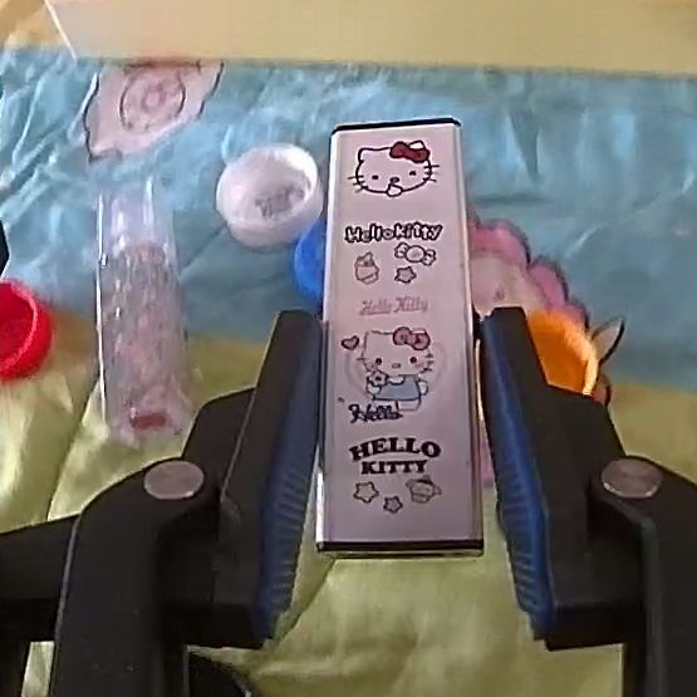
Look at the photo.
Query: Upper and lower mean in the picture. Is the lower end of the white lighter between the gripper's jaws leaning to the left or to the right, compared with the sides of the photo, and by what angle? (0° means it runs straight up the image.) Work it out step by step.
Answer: Ends: lower (399, 557); upper (395, 118)
Result: 1 degree to the right
